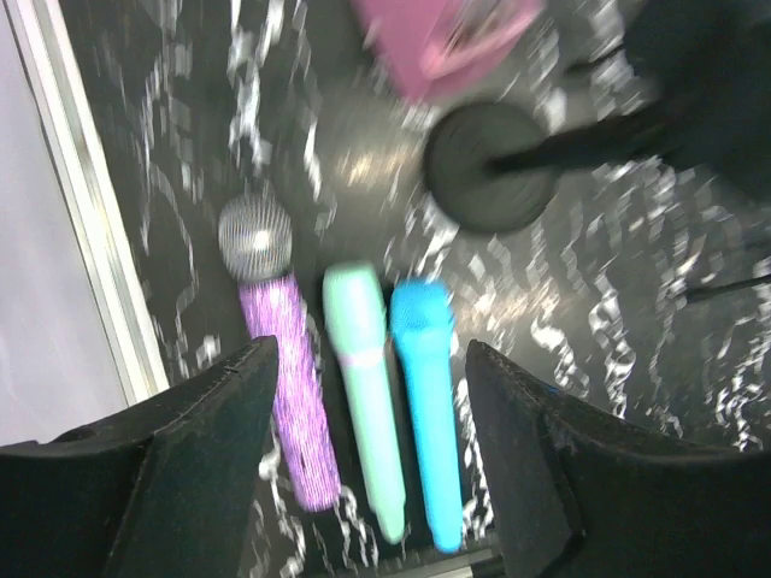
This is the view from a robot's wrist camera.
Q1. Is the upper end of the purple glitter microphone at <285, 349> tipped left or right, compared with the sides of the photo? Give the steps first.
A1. Ends: upper <247, 195>; lower <326, 508>
Result: Left.

